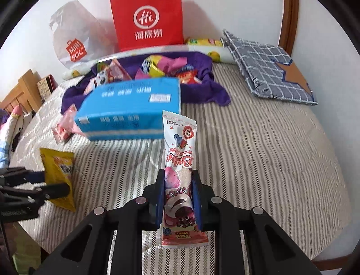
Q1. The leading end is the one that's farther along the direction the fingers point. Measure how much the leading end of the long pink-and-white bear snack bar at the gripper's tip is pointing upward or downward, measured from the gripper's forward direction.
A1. 53 deg up.

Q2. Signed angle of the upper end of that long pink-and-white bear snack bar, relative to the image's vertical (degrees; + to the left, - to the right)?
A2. 0

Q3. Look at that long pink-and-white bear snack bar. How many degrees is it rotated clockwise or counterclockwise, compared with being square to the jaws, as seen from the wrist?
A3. 0 deg.

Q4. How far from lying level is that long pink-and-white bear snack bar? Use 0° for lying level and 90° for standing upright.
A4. 15 deg.

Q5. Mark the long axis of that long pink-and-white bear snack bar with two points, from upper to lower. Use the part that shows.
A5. (179, 110) and (179, 248)

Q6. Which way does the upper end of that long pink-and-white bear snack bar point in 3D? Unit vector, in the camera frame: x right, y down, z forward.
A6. x=0.00, y=-0.92, z=0.39

